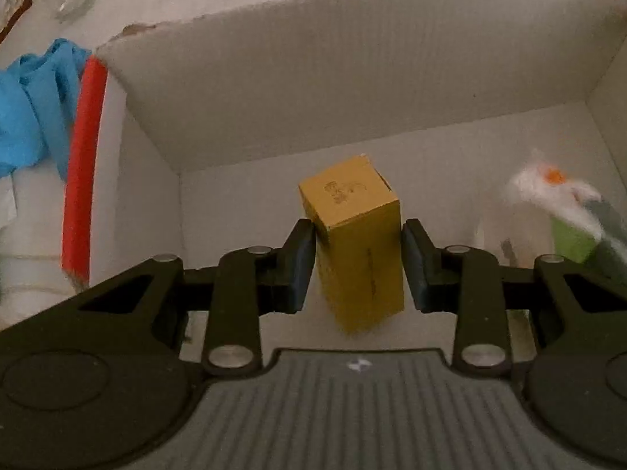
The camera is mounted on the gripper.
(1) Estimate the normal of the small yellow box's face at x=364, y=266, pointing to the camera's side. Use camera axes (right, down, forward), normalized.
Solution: [0.28, 0.67, -0.69]
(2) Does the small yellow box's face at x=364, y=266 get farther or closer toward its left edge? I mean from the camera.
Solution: Closer
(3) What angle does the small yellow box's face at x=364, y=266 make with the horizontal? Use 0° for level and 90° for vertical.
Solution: 65 degrees
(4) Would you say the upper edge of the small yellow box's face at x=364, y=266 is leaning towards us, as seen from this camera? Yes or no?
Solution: Yes
